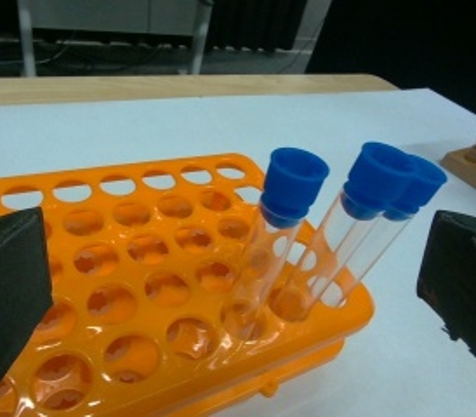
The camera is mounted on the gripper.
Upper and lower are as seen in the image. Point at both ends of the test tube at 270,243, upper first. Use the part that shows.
305,151 and 234,335
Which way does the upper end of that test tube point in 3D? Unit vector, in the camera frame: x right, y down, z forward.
x=0.20, y=-0.72, z=-0.67
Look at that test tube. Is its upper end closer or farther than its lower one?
Closer.
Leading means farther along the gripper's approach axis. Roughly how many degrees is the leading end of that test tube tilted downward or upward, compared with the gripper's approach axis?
Down by 65 degrees.
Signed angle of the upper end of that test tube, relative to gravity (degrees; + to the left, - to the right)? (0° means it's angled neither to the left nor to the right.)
3
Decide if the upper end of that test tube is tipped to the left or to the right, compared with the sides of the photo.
Right.
